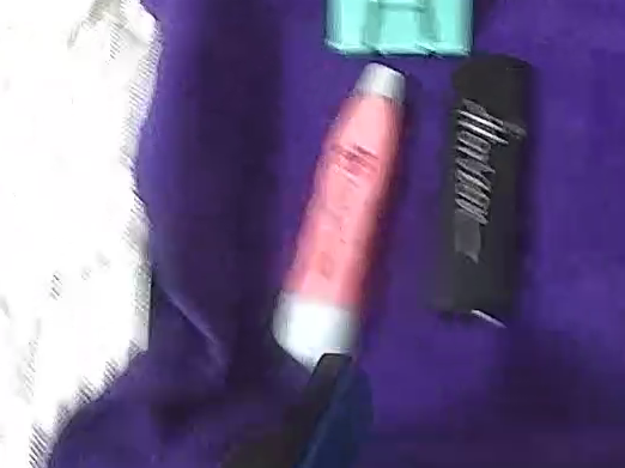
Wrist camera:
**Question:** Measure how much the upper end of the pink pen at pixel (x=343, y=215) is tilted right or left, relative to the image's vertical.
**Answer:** 14 degrees right

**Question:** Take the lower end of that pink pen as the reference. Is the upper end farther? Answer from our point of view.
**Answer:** yes

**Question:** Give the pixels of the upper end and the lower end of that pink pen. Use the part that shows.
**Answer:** (x=384, y=65) and (x=307, y=366)

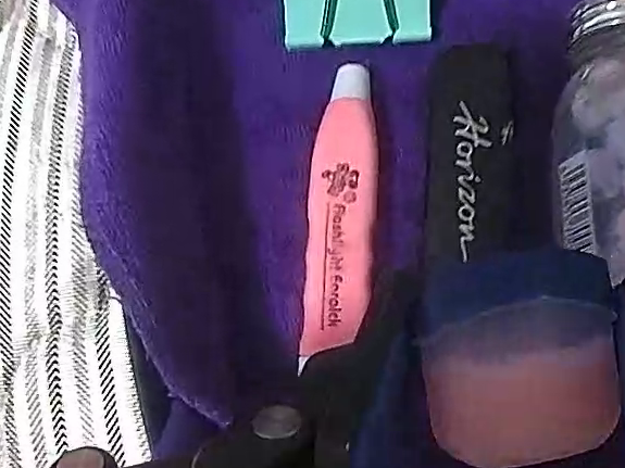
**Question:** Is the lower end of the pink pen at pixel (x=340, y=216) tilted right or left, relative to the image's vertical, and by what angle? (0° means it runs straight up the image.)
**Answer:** 5 degrees left

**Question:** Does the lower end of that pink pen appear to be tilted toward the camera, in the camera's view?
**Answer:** yes

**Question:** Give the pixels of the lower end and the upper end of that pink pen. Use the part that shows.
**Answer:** (x=331, y=369) and (x=355, y=64)

